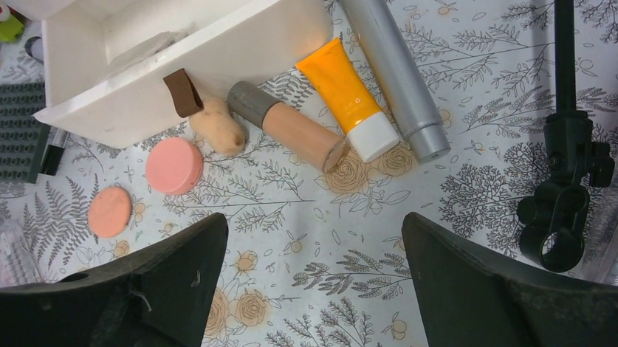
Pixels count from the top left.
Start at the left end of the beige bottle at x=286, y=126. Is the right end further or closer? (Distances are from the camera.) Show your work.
Ends: right x=337, y=162; left x=231, y=88
Axis, left to right (right, down, forward): (0.76, 0.56, -0.34)
Result: closer
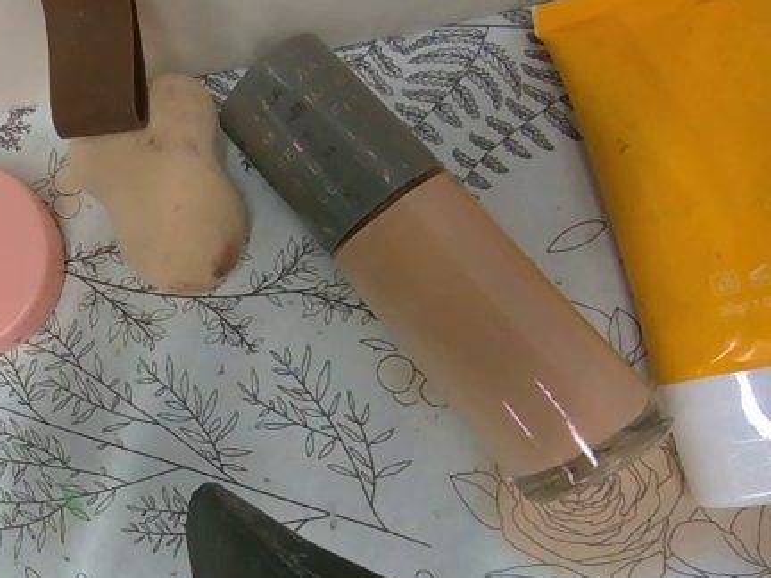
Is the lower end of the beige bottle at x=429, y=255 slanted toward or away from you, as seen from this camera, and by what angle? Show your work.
Ends: lower x=617, y=470; upper x=258, y=63
Axis, upper to lower (right, down, forward): (0.62, 0.78, -0.06)
Result: 4 deg toward me
